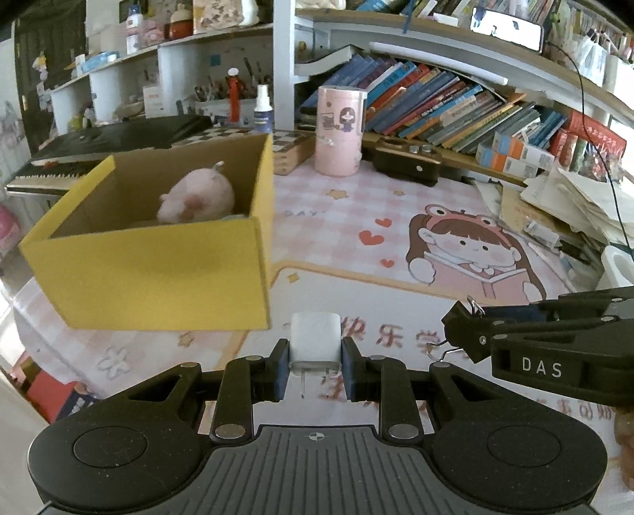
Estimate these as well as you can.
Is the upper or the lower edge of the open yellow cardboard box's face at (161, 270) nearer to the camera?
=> The upper edge.
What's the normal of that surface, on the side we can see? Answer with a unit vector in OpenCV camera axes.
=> x=0.10, y=0.64, z=-0.76
